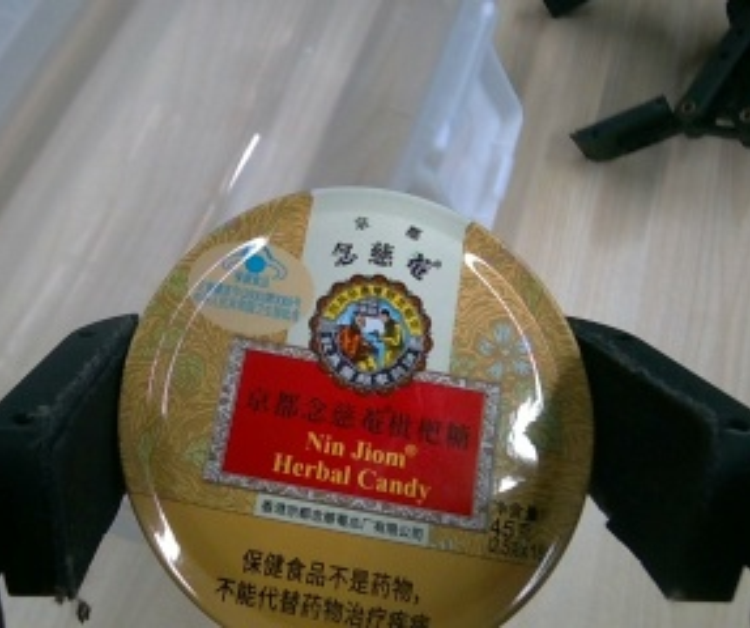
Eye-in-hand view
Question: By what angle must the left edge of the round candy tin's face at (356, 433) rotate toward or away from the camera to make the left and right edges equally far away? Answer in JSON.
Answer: {"turn": "away", "degrees": 6}

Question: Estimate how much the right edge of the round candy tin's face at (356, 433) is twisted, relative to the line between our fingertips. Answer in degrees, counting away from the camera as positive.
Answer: 0

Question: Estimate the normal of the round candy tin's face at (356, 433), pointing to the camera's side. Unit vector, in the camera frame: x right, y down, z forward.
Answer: x=0.13, y=-0.16, z=-0.98

